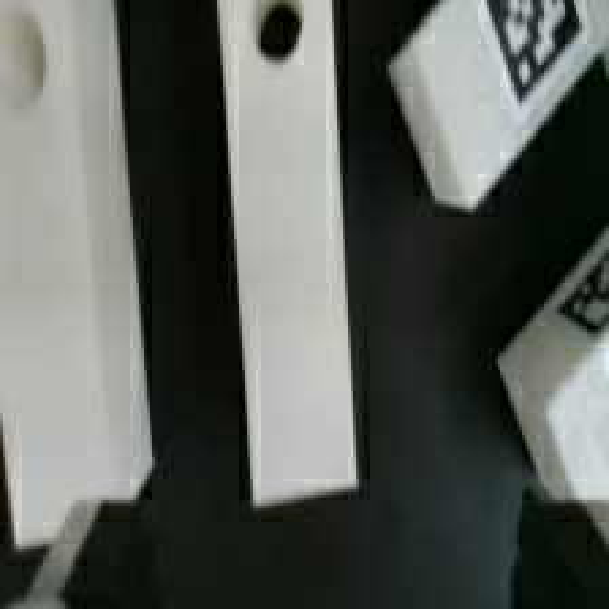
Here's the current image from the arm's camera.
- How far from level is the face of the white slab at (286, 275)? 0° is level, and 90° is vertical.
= 1°.
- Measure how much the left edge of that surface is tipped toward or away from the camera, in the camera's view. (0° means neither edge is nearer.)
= Away by 4°.
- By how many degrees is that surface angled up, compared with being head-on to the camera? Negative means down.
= -3
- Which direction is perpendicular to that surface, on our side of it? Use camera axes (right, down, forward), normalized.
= x=-0.02, y=0.09, z=-1.00
